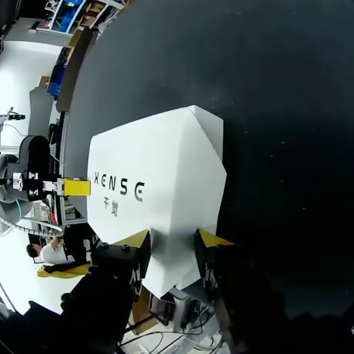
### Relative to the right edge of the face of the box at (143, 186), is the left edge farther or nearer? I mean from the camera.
farther

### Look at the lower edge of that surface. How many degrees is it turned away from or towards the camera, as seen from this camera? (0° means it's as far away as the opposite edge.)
0°

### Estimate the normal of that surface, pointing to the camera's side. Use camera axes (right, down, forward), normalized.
(-0.67, -0.03, -0.74)

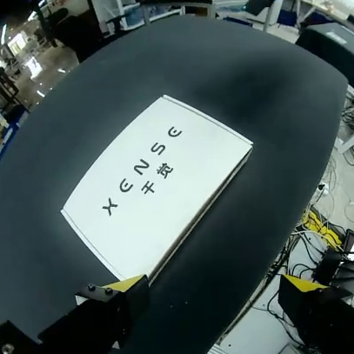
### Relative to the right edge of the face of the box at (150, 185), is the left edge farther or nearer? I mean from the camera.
farther

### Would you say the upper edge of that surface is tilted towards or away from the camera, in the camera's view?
away

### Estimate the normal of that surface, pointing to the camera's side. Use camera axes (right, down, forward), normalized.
(-0.15, -0.40, -0.90)

